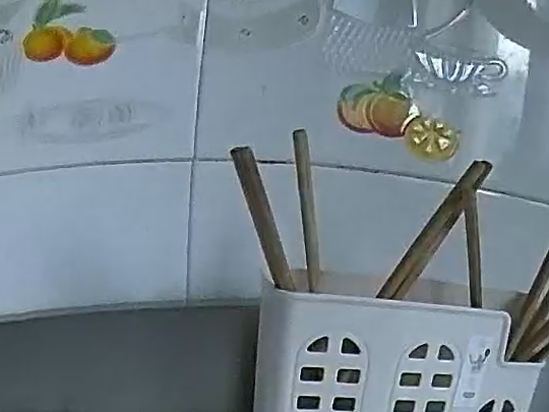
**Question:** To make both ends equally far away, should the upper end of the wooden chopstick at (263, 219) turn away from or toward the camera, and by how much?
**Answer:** turn it away from the camera by 29°

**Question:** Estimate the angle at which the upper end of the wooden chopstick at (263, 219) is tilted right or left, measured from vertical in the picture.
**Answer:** left by 18°

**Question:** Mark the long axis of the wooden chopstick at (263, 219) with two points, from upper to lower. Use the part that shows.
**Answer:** (239, 146) and (286, 292)

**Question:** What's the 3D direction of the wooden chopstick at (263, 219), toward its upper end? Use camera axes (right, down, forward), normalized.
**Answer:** x=-0.25, y=-0.85, z=-0.46

